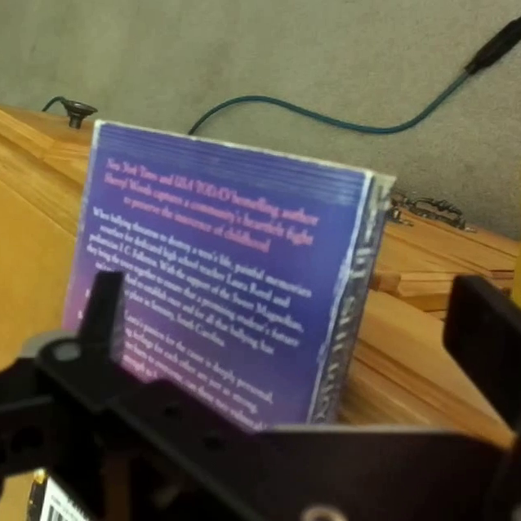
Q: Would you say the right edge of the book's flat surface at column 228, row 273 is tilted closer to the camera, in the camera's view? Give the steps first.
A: Normal (right, down, forward): x=-0.61, y=0.01, z=-0.79
Result: Yes.
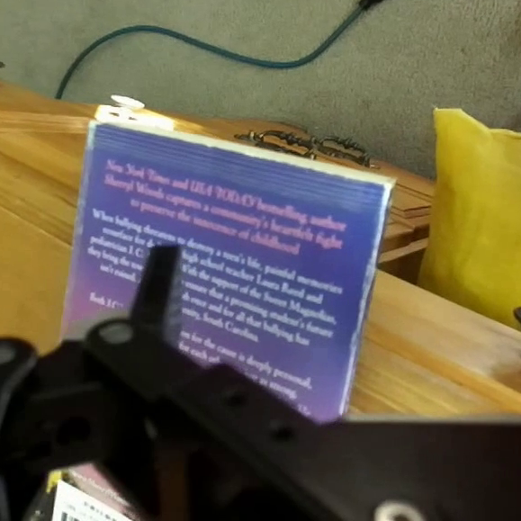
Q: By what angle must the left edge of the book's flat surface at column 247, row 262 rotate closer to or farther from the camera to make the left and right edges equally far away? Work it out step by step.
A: Normal (right, down, forward): x=-0.46, y=0.12, z=-0.88
Result: Turn it 29 deg closer to the camera.
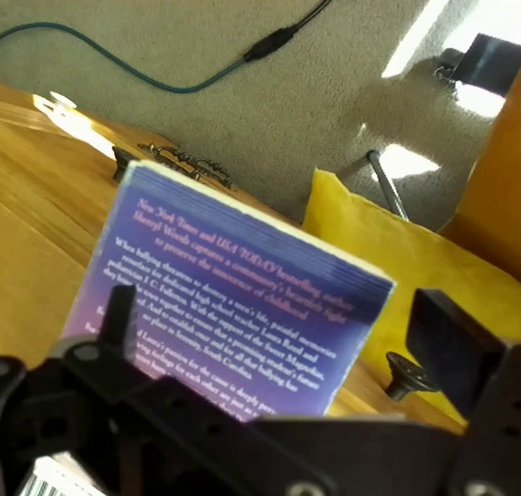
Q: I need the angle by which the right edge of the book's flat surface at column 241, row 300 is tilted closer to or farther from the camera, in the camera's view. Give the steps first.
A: Normal (right, down, forward): x=-0.17, y=0.10, z=-0.98
Result: 12 deg closer.
